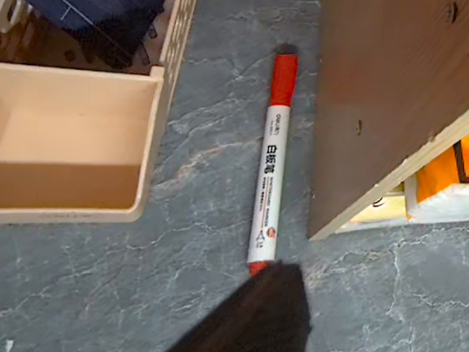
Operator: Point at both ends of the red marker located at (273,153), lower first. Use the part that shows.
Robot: (259,271) and (287,47)
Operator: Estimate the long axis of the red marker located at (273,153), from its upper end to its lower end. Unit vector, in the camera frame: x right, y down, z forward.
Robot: (-0.07, 0.98, -0.19)
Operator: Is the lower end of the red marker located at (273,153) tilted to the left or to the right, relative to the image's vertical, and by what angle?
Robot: Left by 7°
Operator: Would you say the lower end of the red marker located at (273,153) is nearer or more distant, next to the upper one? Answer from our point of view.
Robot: Nearer
